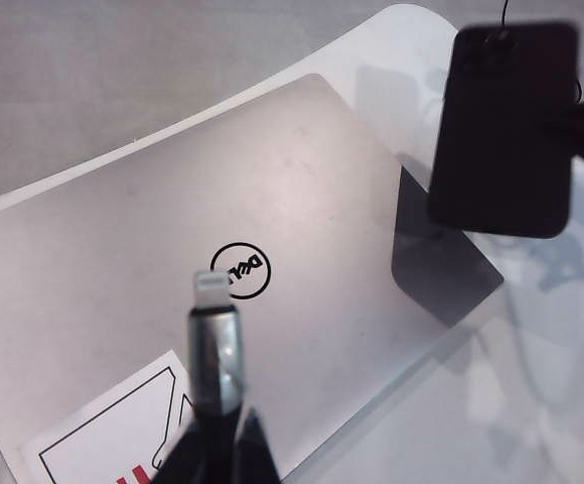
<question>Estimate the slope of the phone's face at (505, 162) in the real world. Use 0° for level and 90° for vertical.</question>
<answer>6°</answer>
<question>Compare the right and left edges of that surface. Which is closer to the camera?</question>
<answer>the left edge</answer>
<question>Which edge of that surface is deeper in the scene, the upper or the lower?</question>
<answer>the upper edge</answer>
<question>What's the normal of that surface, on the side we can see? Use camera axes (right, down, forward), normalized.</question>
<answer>[0.19, -0.35, -0.92]</answer>
